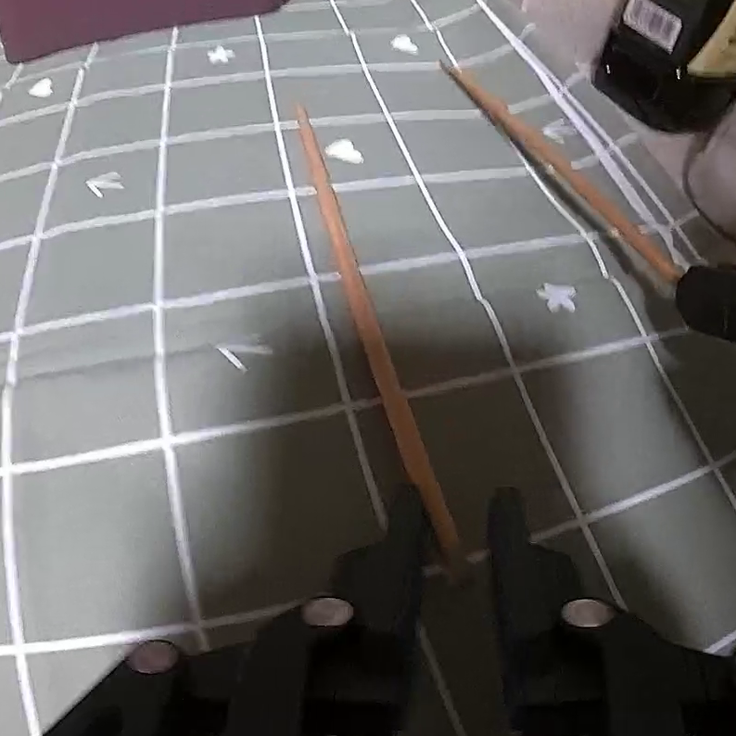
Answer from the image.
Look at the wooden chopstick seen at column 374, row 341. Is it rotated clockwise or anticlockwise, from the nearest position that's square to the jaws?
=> Anticlockwise
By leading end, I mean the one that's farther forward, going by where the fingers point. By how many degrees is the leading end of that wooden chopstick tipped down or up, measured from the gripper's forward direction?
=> Up by 42 deg
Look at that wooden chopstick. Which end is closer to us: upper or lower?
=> Lower
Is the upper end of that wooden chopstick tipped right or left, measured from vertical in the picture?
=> Left
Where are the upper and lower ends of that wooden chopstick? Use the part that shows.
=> column 297, row 106 and column 460, row 574
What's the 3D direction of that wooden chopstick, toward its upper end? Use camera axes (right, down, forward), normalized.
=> [-0.27, -0.81, 0.52]
